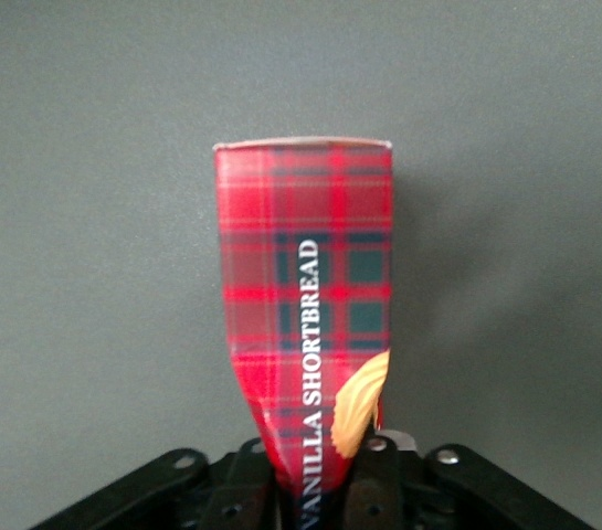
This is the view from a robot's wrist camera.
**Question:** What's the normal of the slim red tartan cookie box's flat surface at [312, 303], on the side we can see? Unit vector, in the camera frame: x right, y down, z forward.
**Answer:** x=-0.10, y=0.13, z=-0.99

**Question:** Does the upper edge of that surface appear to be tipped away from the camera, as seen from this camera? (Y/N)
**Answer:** N

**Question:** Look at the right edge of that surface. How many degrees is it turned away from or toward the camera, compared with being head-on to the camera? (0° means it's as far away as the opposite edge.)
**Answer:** Toward by 4°

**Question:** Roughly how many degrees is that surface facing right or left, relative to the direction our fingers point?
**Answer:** Right by 1°

